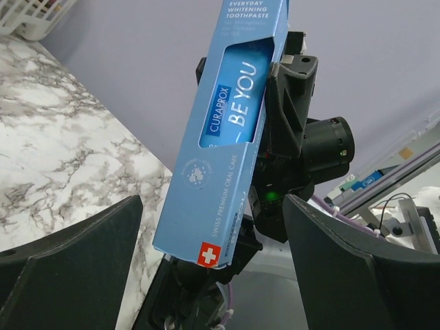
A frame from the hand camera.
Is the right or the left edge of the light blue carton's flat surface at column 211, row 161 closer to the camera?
Right.
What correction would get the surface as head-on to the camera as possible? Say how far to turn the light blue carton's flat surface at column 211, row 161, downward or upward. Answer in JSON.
{"turn": "down", "degrees": 17}
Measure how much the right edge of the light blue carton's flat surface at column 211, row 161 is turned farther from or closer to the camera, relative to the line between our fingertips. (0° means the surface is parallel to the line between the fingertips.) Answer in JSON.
{"direction": "closer", "degrees": 16}
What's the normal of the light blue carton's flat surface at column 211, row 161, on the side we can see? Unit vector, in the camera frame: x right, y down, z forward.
[-0.28, -0.27, -0.92]
